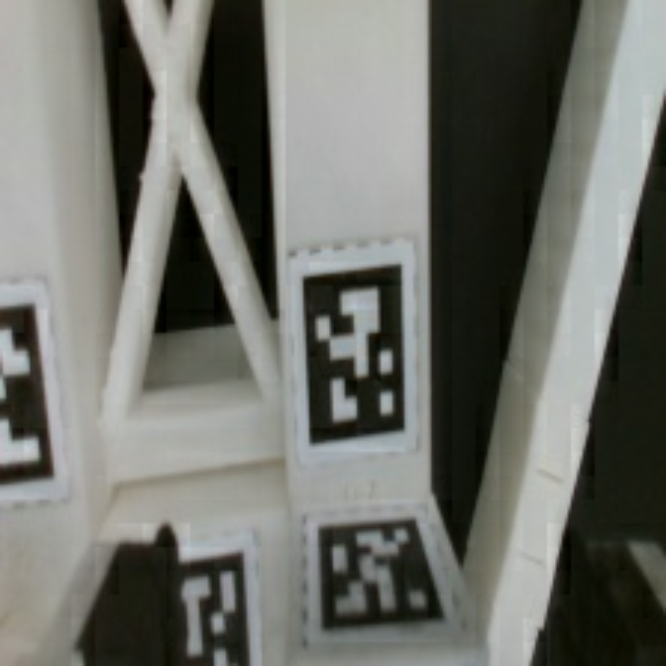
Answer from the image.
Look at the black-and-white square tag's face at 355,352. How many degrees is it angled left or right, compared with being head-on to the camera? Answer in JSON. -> {"direction": "right", "degrees": 5}
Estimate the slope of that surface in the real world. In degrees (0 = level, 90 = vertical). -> 5 degrees
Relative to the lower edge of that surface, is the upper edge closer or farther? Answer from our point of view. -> Closer
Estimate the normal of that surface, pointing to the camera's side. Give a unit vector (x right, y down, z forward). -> (0.03, 0.18, -0.98)
